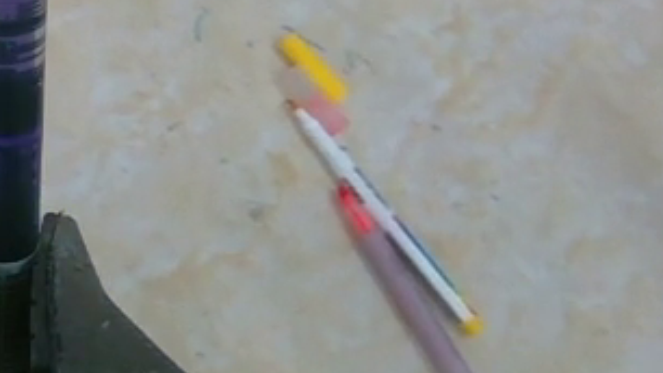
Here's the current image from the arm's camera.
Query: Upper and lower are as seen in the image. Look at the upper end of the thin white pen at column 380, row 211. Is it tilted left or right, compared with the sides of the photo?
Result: left
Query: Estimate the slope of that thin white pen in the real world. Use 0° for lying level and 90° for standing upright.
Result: 2°
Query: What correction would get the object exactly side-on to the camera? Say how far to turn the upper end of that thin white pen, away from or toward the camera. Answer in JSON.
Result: {"turn": "toward", "degrees": 2}
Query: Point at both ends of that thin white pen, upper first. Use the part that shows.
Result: column 289, row 100 and column 479, row 331
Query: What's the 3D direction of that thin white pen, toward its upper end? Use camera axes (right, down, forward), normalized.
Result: [-0.61, -0.79, 0.09]
